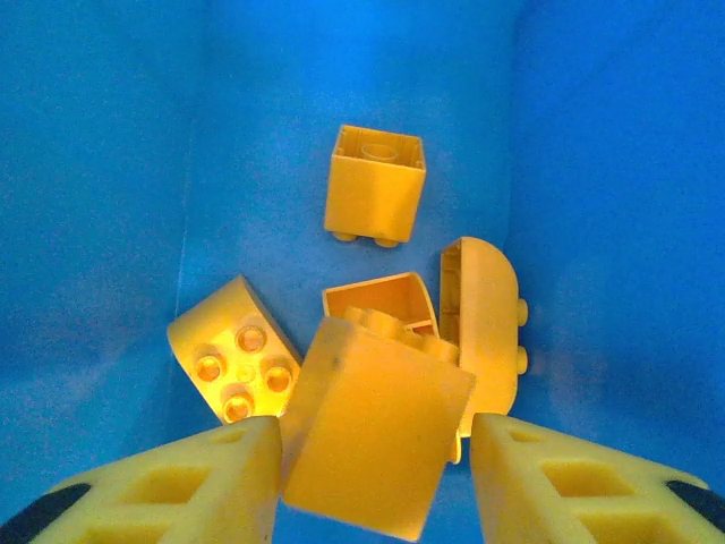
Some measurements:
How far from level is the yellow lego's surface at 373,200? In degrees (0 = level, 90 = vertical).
40°
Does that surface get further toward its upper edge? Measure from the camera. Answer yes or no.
no
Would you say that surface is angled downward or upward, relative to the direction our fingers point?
downward
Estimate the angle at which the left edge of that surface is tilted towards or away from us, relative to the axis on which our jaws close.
3° away from us
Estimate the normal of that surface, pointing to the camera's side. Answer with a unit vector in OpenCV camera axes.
(-0.07, 0.56, -0.83)
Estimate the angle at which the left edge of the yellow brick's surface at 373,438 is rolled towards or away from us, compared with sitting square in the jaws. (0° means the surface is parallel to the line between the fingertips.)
7° towards us
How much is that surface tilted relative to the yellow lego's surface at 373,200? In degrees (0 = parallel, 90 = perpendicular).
38°
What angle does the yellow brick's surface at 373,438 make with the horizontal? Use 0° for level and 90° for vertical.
3°
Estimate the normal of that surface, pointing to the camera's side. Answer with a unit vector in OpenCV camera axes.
(0.09, -0.05, -0.99)
